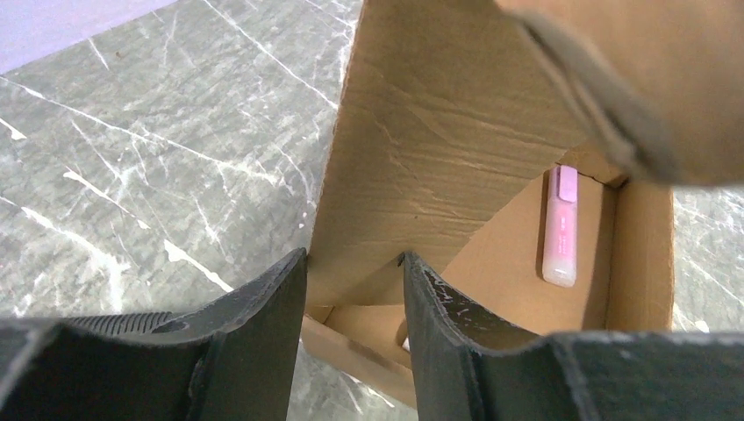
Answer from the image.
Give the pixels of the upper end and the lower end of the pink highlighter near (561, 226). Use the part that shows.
(565, 166) and (558, 286)

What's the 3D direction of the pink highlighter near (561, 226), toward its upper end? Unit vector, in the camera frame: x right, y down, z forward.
x=0.31, y=-0.78, z=0.54

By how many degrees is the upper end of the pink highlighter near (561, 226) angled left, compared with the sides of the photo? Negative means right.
-3

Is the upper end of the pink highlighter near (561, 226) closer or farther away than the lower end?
farther away

